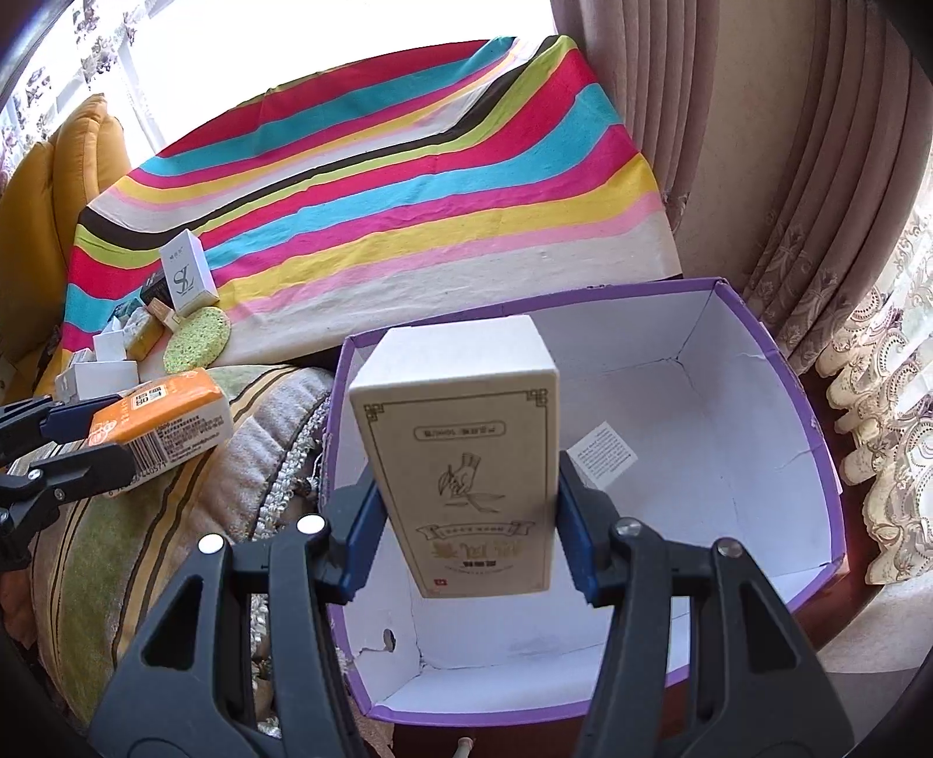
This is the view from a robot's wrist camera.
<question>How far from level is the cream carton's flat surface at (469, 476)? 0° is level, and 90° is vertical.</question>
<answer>55 deg</answer>
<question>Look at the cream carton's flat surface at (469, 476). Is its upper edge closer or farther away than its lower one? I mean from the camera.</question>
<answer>closer</answer>
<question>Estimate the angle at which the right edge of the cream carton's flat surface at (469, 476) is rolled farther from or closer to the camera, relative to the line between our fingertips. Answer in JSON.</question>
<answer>{"direction": "none", "degrees": 0}</answer>
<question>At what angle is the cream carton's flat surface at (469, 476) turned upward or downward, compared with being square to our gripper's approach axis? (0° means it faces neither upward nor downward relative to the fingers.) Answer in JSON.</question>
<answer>{"direction": "down", "degrees": 5}</answer>
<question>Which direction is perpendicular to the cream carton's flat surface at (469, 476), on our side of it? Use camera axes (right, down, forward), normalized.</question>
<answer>(-0.02, 0.39, -0.92)</answer>
